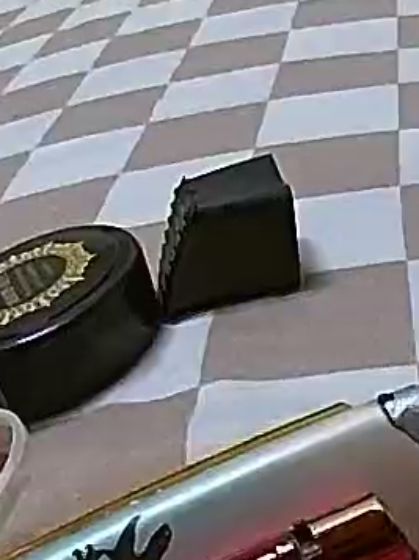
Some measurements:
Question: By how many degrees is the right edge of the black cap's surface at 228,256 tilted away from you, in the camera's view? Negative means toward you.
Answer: 0

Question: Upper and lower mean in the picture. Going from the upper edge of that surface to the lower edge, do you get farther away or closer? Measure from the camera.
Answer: farther away

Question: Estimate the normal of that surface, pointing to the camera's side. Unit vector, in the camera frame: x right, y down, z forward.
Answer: [-0.02, 0.21, -0.98]

